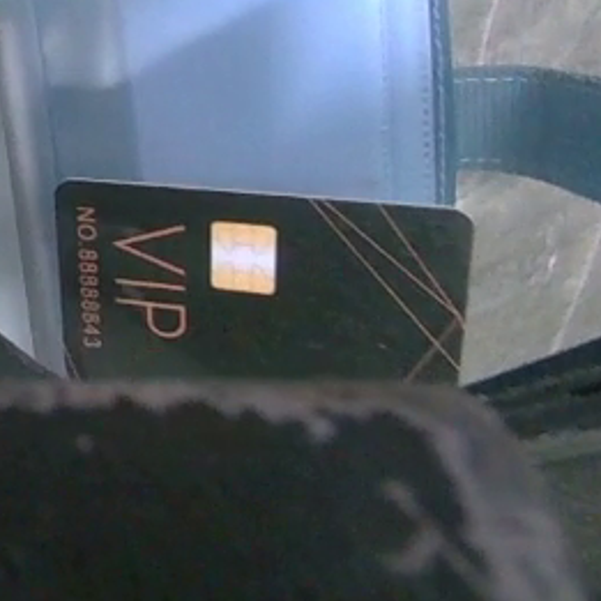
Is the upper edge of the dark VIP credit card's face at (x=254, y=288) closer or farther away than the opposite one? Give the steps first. Normal (right, down, forward): [-0.07, 0.48, -0.87]
Result: closer
